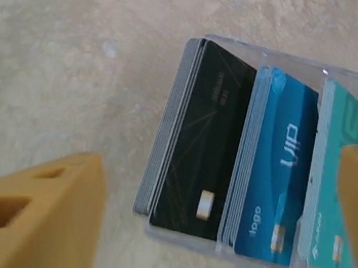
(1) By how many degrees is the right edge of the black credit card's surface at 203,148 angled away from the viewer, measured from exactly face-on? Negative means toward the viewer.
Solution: 38
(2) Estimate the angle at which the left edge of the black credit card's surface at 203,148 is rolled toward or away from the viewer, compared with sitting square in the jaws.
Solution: 40 deg toward the viewer
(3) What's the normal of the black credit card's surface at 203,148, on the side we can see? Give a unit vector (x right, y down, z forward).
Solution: x=0.57, y=0.06, z=-0.82
